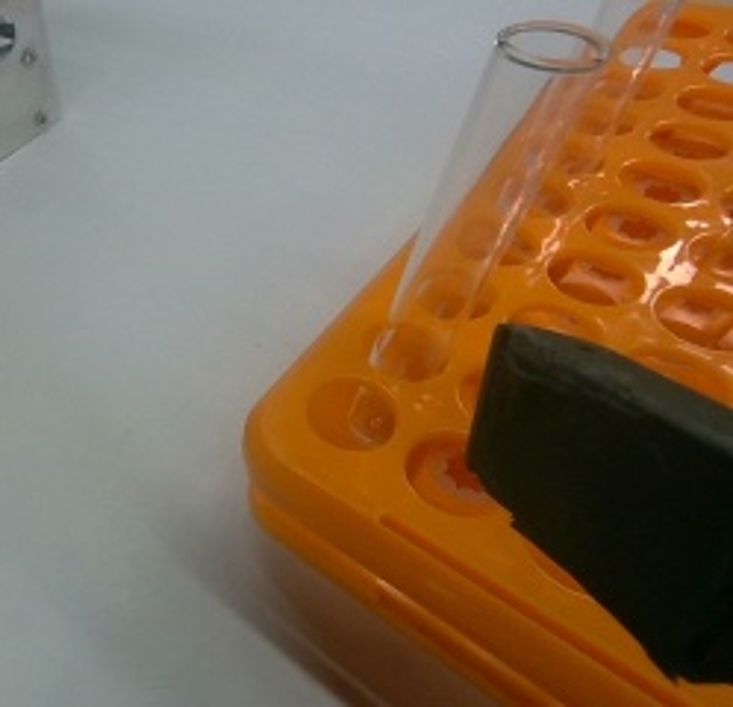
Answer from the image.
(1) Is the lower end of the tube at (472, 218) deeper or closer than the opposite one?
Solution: deeper
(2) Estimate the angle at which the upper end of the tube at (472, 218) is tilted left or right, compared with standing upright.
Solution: right by 4°
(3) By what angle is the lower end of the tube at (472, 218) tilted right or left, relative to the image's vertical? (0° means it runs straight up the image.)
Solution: left by 25°
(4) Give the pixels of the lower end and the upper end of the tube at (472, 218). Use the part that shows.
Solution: (398, 379) and (562, 23)
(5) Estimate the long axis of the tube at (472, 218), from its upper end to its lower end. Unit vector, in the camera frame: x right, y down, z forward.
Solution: [-0.23, 0.64, 0.73]
